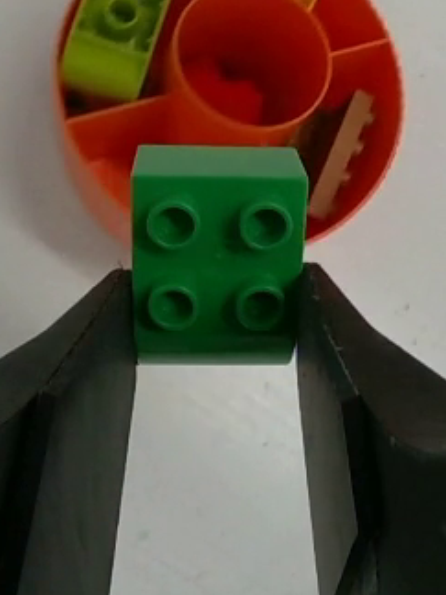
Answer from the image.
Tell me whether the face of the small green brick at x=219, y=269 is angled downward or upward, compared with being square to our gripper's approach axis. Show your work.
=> Normal (right, down, forward): (0.05, 0.35, -0.94)
Fingers: (0.01, -0.85, 0.52)
Result: upward
